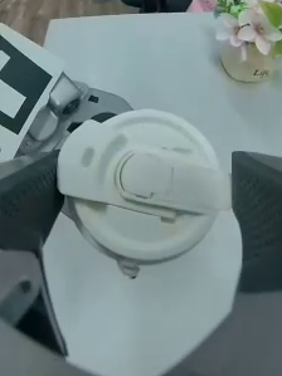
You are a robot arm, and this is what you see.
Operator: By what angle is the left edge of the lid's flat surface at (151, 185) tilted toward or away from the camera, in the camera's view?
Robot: 6° toward
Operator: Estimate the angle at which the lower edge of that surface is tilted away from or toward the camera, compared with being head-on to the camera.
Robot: 5° away
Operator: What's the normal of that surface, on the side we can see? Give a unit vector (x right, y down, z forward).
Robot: [0.06, 0.10, -0.99]
